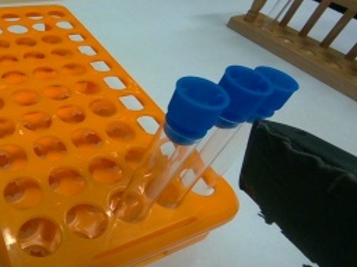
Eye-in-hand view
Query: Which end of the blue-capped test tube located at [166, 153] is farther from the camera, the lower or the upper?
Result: The lower end.
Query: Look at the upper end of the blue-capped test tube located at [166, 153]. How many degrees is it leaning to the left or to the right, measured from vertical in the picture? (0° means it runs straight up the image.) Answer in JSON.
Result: {"direction": "right", "degrees": 32}
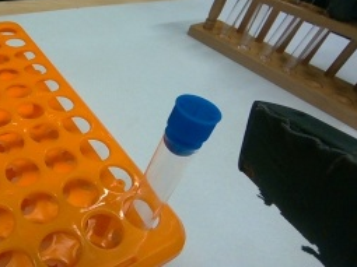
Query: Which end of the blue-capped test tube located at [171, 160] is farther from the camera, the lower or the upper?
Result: The lower end.
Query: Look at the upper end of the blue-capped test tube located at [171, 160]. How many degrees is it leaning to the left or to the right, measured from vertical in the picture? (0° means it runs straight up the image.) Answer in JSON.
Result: {"direction": "right", "degrees": 29}
